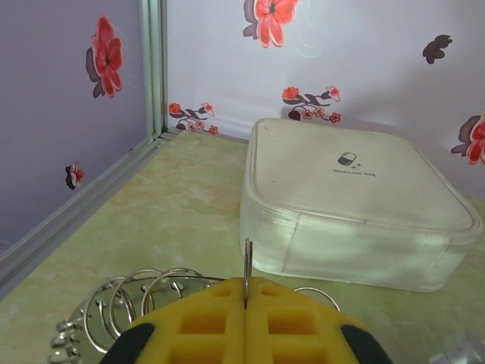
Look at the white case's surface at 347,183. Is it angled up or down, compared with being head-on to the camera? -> up
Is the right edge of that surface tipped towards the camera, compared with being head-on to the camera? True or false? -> false
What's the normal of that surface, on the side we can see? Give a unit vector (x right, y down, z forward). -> [0.12, -0.80, -0.59]
